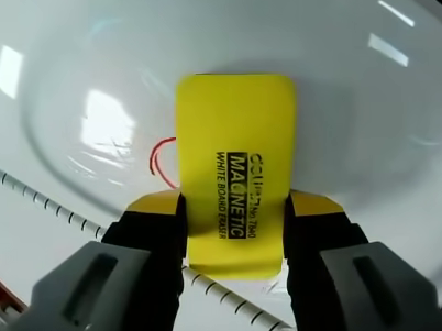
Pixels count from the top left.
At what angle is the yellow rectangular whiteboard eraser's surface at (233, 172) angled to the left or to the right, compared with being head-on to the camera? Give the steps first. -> Normal (right, down, forward): x=-0.06, y=0.32, z=-0.95
Result: 0 degrees
